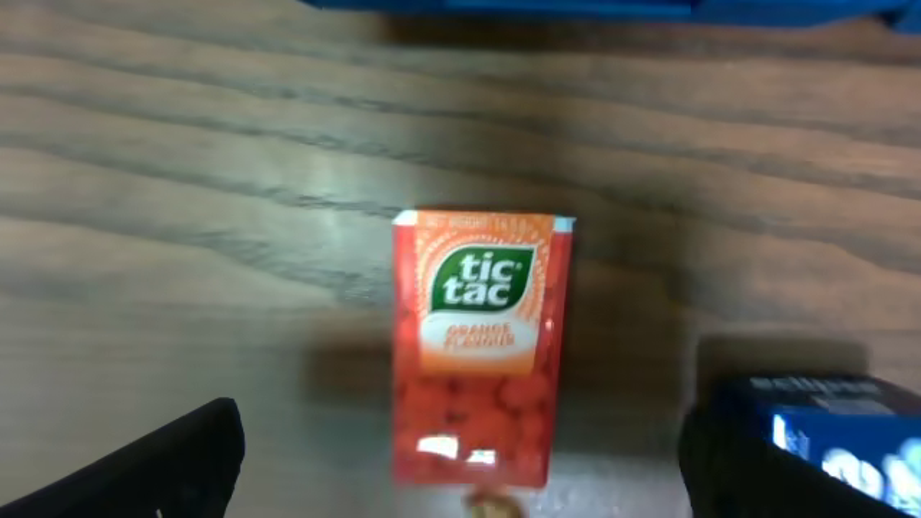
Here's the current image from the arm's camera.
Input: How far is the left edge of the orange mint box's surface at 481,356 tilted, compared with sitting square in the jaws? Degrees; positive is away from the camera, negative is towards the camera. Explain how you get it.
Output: Normal (right, down, forward): x=0.00, y=0.23, z=-0.97
Line between the fingertips: x=1.00, y=0.01, z=-0.04
Result: -3
